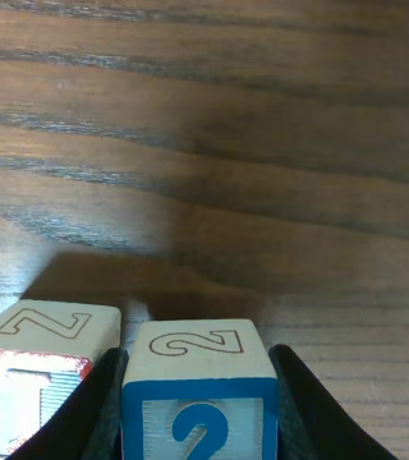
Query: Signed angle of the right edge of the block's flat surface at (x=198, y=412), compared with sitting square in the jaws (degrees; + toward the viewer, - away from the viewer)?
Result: -3
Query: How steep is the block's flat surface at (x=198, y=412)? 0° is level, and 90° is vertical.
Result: 6 degrees.
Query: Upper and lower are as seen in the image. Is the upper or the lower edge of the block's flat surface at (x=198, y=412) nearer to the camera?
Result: Upper.
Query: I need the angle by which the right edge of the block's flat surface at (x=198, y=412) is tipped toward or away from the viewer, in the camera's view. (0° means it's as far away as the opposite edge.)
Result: 4 degrees away.
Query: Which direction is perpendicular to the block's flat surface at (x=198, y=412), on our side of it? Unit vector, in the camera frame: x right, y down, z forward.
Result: [0.07, 0.08, -0.99]
